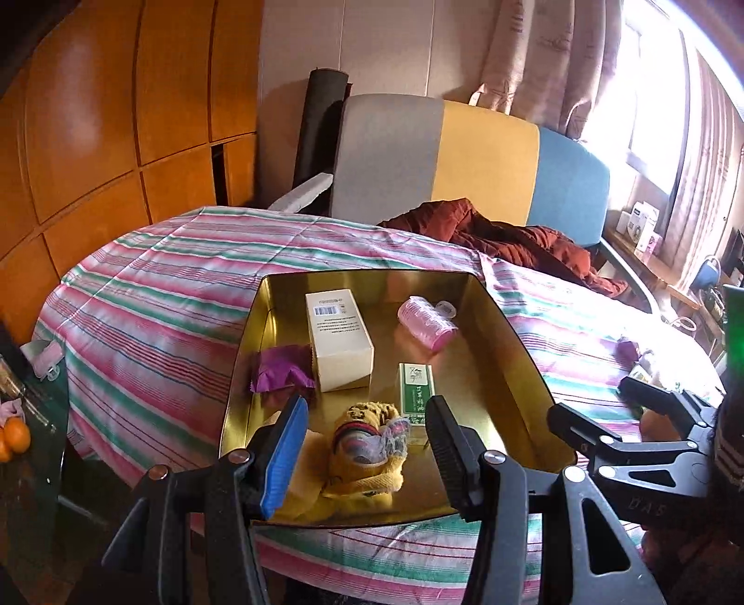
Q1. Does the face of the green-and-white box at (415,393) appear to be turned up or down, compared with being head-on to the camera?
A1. Up.

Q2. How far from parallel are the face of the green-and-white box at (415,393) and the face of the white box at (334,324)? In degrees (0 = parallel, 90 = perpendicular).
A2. 4°.

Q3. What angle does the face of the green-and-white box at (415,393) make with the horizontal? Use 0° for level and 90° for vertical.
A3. 5°.

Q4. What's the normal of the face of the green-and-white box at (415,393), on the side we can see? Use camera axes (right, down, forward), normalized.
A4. [0.06, -0.83, -0.55]

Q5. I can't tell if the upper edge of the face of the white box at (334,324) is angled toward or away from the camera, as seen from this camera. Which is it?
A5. Away.

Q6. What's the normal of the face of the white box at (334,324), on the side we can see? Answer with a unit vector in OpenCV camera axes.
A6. [0.07, -0.80, -0.60]

